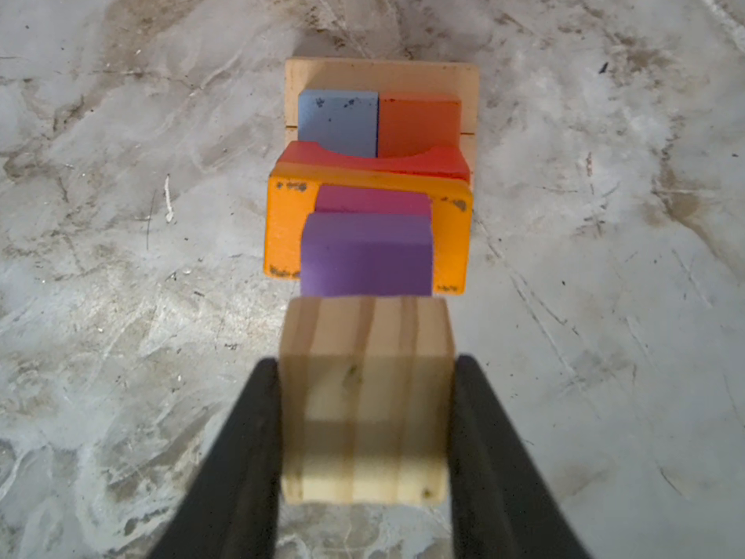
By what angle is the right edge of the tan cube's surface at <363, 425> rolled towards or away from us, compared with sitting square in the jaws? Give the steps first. Normal (right, down, forward): x=0.00, y=0.45, z=-0.89
Line between the fingertips: x=1.00, y=-0.01, z=0.02
Result: Towards by 1°.
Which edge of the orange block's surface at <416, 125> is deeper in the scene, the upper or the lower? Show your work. Normal (right, down, forward): x=-0.02, y=0.41, z=-0.91
Result: Lower.
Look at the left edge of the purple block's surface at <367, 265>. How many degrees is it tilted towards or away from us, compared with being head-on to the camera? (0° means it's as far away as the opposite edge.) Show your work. Normal (right, down, forward): x=-0.04, y=0.40, z=-0.91
Result: Away by 3°.
